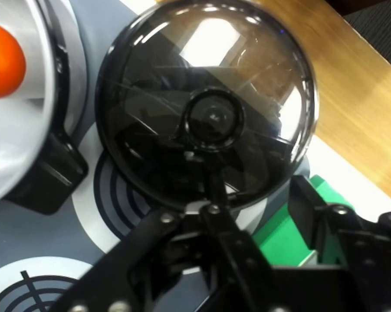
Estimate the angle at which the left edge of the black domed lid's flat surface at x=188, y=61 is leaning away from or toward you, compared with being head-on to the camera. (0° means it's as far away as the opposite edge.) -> 3 degrees toward
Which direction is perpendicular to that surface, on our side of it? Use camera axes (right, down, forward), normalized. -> x=0.08, y=0.24, z=-0.97
